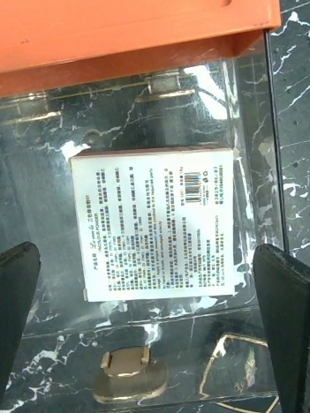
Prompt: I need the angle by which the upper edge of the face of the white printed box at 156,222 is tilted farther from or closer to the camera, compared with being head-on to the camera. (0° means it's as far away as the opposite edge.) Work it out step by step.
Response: Normal (right, down, forward): (-0.05, 0.27, -0.96)
Result: 18° closer to the camera

